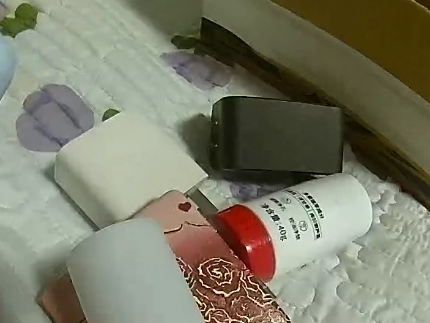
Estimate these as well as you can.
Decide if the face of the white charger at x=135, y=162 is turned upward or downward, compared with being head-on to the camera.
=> Up.
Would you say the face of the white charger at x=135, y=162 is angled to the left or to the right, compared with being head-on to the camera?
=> Right.
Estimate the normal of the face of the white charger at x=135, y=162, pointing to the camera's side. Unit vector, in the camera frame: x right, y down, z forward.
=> [0.34, -0.59, -0.73]
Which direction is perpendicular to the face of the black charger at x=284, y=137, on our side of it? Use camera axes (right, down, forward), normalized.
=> [0.14, -0.01, -0.99]
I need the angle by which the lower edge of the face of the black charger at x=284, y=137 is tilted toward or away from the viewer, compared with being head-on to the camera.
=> Toward by 4°.
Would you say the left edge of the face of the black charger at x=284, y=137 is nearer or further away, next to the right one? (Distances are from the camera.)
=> Nearer.
